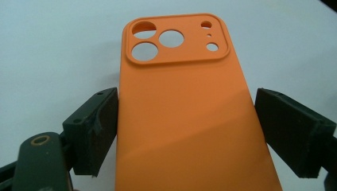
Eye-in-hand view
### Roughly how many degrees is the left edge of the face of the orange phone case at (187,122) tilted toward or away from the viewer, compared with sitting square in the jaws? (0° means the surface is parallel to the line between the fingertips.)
0°

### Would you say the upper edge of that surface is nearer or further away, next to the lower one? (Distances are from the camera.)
Further away

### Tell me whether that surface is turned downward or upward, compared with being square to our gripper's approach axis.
Up

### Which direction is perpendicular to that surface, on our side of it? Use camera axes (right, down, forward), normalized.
x=0.00, y=-0.43, z=-0.90

